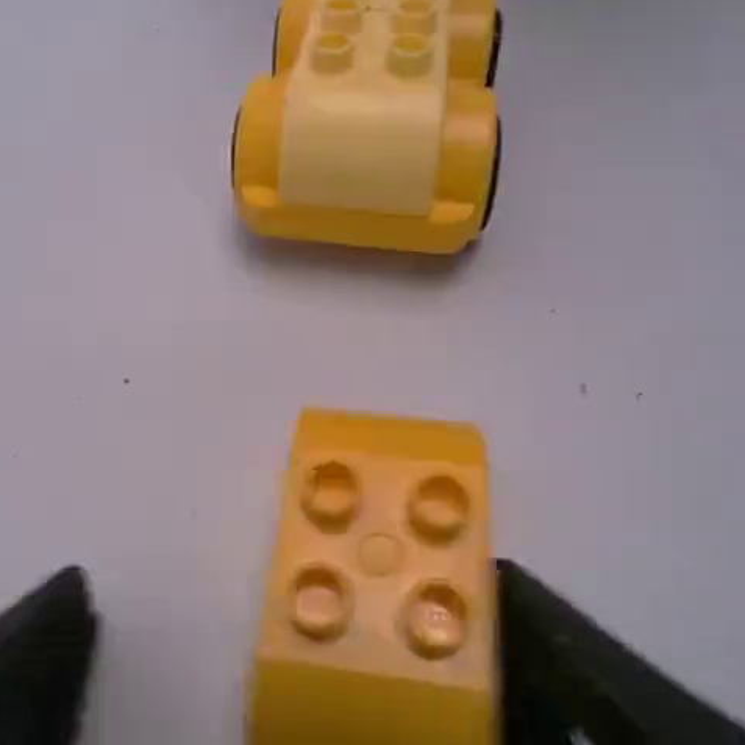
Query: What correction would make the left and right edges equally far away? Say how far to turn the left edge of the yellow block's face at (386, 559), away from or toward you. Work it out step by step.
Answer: Normal (right, down, forward): x=0.06, y=-0.58, z=-0.82
Result: Turn it away from me by 5°.
